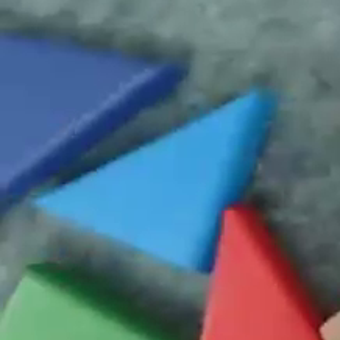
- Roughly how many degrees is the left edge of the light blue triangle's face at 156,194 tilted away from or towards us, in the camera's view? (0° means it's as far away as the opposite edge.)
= 31 degrees away
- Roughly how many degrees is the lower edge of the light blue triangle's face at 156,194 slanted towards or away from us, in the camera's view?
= 1 degree towards
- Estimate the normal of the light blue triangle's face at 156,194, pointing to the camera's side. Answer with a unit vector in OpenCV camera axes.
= x=-0.50, y=-0.05, z=-0.87
